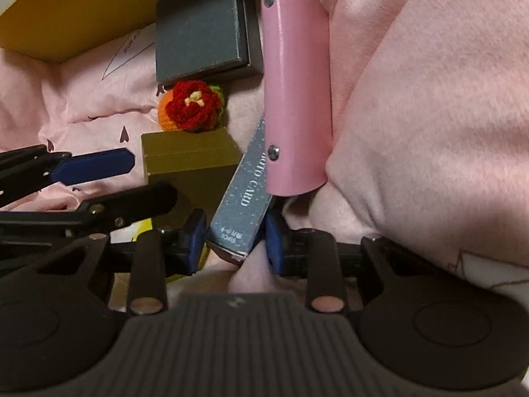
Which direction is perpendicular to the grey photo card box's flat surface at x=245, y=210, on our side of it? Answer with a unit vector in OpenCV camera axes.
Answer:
x=-0.11, y=-0.34, z=-0.93
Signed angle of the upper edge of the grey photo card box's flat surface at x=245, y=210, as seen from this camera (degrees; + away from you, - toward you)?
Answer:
18
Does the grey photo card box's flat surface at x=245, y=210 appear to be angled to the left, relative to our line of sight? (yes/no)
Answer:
Yes
